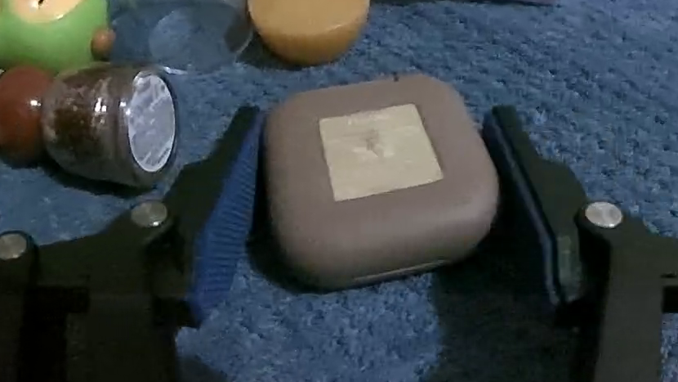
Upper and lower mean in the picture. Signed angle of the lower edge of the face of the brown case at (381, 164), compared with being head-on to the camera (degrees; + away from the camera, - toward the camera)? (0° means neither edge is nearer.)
-36
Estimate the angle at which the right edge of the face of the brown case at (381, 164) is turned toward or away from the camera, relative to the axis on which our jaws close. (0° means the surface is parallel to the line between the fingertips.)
2° toward
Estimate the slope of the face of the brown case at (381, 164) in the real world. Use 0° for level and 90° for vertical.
1°
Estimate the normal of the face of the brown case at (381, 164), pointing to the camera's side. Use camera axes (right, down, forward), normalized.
x=-0.07, y=-0.54, z=-0.84
